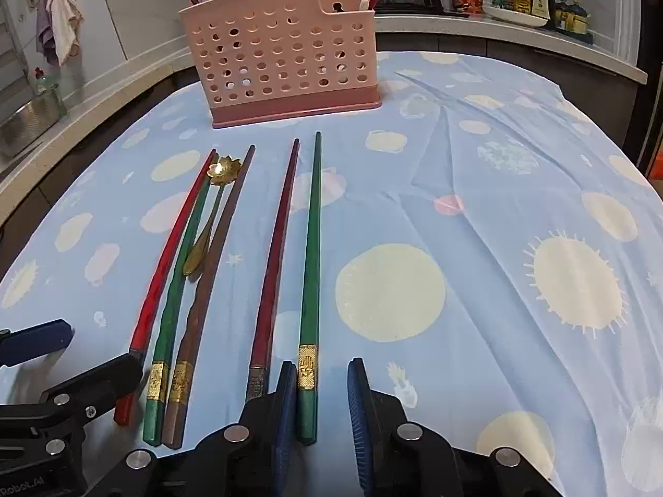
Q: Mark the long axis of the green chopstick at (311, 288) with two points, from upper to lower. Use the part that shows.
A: (319, 132) and (305, 444)
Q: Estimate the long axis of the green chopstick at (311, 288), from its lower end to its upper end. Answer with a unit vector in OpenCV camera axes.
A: x=-0.01, y=-0.70, z=0.71
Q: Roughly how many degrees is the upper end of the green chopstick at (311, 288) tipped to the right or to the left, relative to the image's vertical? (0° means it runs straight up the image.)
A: right by 2 deg
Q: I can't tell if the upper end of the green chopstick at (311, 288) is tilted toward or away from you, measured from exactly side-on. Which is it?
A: away
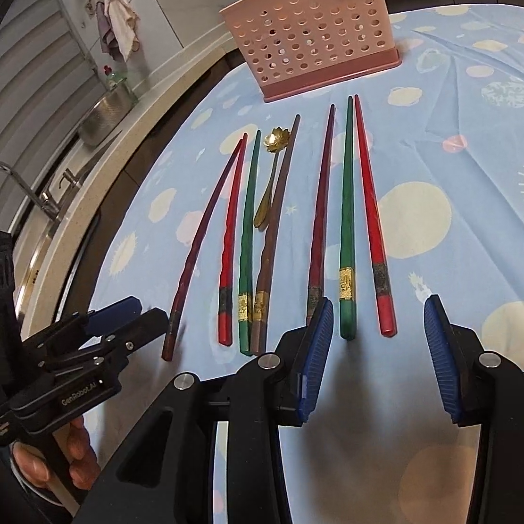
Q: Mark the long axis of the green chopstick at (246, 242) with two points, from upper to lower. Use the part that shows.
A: (259, 130) and (246, 355)
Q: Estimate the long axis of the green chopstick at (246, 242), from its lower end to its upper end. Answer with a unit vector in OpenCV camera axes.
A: x=0.01, y=-0.81, z=0.59
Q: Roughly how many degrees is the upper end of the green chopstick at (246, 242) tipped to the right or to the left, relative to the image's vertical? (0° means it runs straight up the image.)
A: right by 3 deg
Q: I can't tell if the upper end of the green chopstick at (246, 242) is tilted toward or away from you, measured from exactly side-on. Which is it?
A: away
